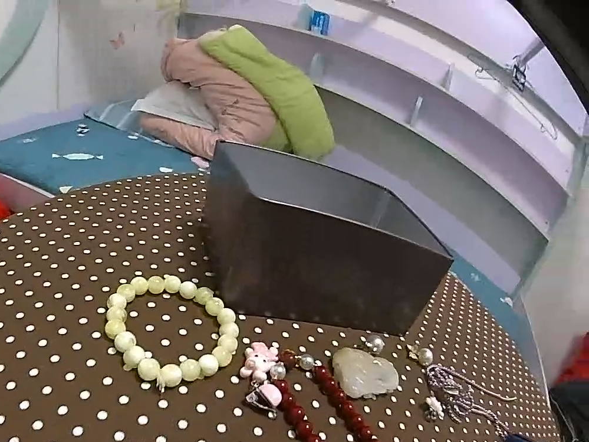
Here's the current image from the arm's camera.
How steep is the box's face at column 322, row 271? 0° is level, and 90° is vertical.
90°.
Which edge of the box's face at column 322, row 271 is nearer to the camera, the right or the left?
The left edge.
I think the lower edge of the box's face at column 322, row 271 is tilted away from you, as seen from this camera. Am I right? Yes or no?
Yes.
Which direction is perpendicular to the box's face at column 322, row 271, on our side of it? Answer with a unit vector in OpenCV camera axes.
(0.32, 0.48, -0.82)
